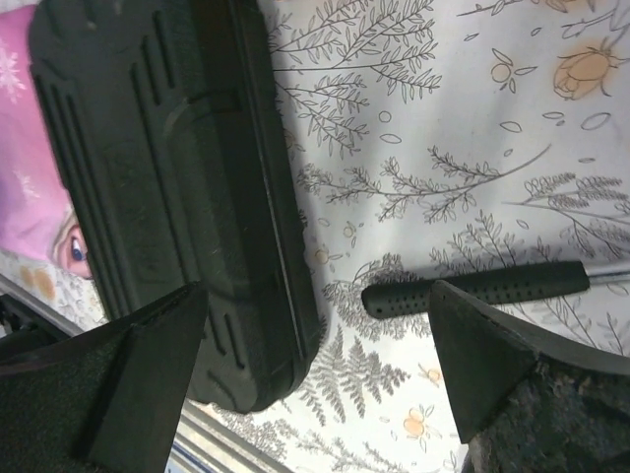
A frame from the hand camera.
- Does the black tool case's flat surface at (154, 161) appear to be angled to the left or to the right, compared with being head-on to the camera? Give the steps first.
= Normal (right, down, forward): (-0.49, 0.27, -0.83)
Result: To the left.
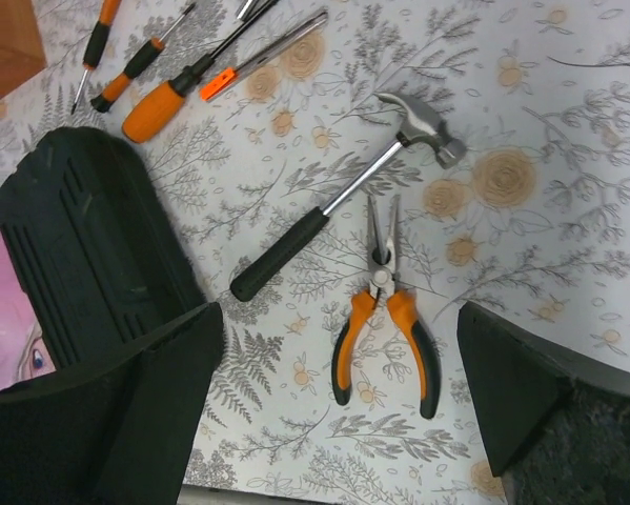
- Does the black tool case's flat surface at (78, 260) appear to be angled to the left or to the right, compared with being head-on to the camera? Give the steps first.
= Normal (right, down, forward): (-0.43, 0.06, -0.90)
Result: To the left.
